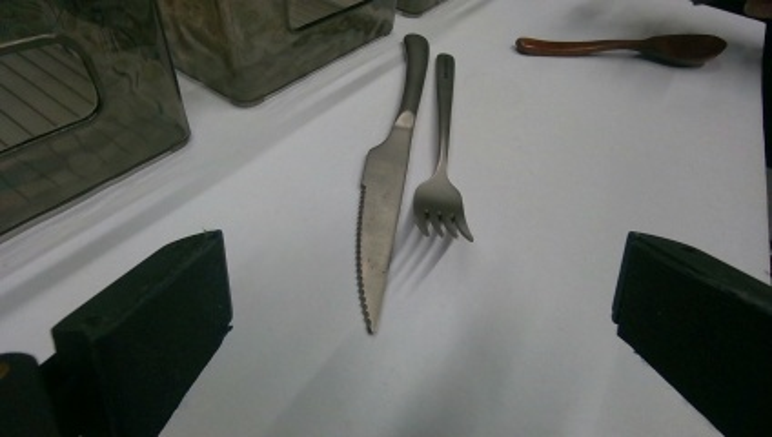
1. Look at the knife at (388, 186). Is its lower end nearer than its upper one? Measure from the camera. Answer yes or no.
Yes
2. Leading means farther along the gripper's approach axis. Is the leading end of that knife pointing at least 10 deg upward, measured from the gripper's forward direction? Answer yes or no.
Yes
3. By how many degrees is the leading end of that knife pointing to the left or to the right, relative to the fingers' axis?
11 deg to the right
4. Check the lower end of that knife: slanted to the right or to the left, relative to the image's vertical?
To the left
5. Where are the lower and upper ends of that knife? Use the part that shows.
(354, 329) and (423, 36)
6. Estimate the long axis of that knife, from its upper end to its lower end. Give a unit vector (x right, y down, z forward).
[-0.17, 0.75, -0.64]
